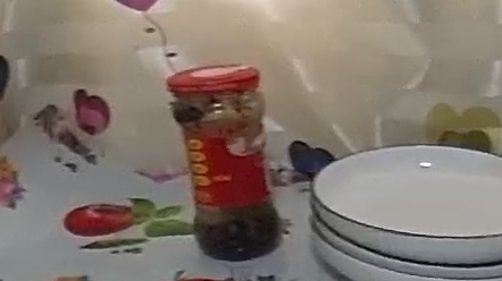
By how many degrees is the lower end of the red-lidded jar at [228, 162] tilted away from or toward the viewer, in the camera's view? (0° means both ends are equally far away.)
18 deg away from the viewer
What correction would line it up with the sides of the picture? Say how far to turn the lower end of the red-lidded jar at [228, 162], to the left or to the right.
turn it 6 deg to the left
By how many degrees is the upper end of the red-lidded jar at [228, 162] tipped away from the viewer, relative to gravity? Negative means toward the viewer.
0
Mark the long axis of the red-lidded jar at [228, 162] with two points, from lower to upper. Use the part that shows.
[237, 261] and [216, 65]
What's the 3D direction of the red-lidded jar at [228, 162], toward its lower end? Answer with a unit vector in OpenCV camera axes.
x=0.06, y=0.96, z=0.28
